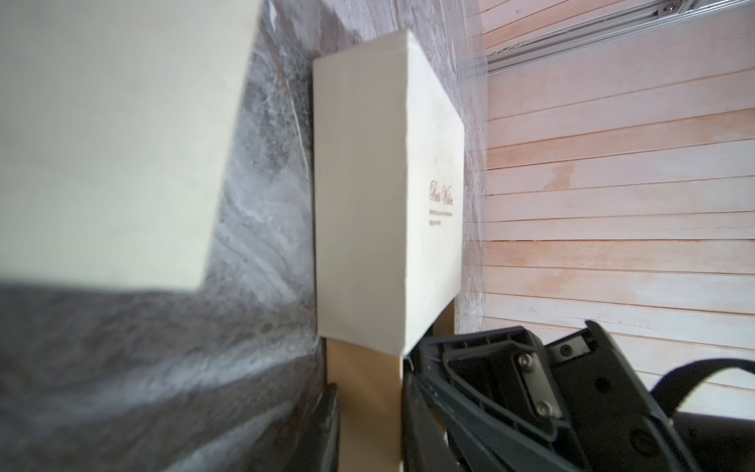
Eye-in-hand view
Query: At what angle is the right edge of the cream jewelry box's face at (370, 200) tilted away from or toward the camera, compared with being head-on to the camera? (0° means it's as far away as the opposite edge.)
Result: toward by 28 deg
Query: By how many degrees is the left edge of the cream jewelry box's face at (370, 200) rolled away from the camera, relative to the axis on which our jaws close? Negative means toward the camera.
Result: 28
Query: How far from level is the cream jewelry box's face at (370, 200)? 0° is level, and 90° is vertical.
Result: 89 deg
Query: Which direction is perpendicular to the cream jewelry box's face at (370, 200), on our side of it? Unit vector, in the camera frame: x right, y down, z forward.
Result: x=-0.44, y=0.02, z=-0.90
